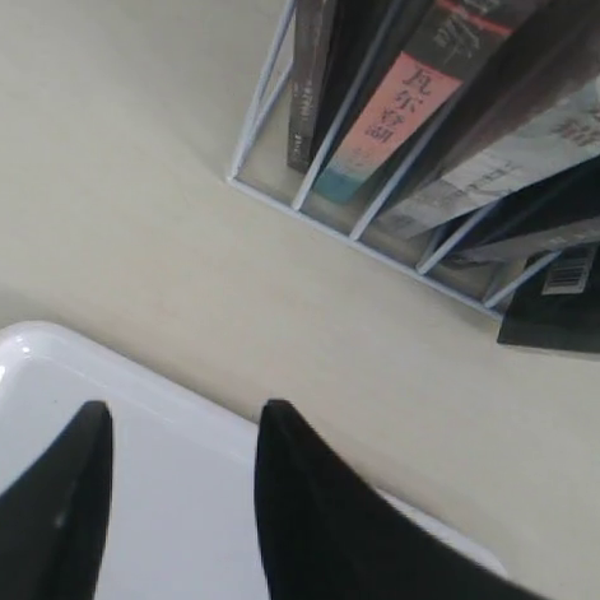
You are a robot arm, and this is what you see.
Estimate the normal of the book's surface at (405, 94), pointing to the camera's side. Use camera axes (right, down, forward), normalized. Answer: x=-0.53, y=0.84, z=-0.13
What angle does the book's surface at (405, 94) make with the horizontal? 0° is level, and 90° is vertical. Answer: 90 degrees.
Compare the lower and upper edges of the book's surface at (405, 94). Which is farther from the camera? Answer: The lower edge.
